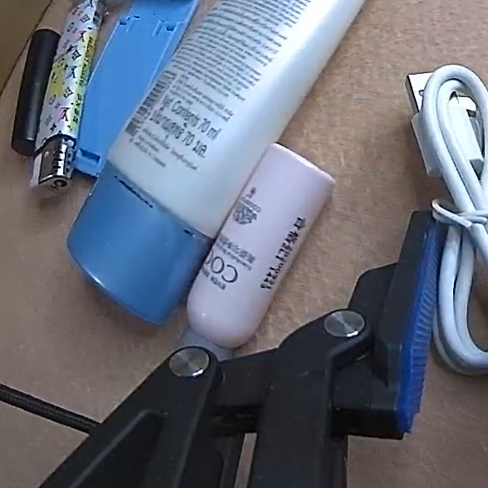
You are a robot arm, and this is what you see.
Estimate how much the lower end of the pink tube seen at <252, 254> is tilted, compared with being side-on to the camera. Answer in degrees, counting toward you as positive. -5
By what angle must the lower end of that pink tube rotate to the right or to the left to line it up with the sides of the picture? turn it to the right by 29°
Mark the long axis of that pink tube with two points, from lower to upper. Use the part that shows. <201, 349> and <306, 159>
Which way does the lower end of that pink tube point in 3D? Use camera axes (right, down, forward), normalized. (-0.51, 0.86, 0.07)
